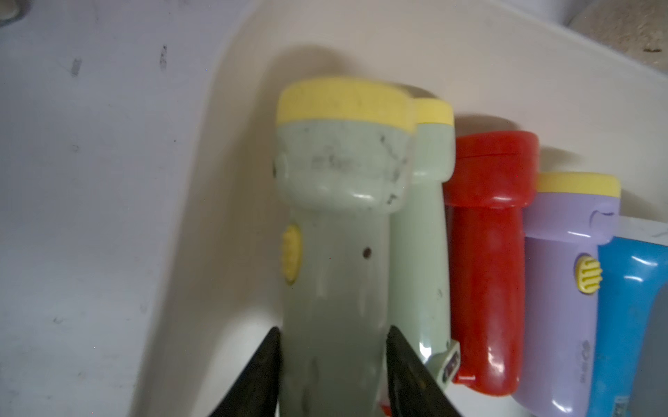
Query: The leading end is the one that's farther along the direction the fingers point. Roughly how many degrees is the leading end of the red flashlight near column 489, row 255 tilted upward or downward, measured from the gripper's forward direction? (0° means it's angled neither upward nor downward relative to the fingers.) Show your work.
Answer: Ends: upper column 493, row 132; lower column 484, row 394
Axis, lower to upper (right, down, forward): (0.01, -1.00, -0.05)
Fingers: (-0.01, -0.47, 0.88)
Result: 65 degrees upward.
